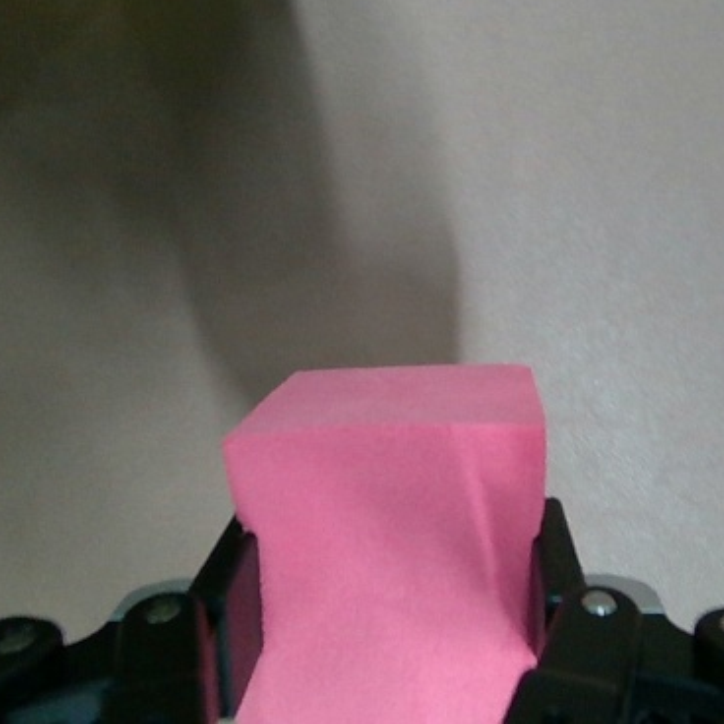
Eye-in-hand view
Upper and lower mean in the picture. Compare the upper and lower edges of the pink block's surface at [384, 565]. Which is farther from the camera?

lower

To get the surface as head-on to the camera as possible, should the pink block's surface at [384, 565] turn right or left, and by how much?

turn it 7 degrees right

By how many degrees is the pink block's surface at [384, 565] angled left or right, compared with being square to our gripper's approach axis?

2 degrees left

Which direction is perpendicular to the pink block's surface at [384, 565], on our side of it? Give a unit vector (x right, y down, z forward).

(-0.15, 0.18, -0.97)

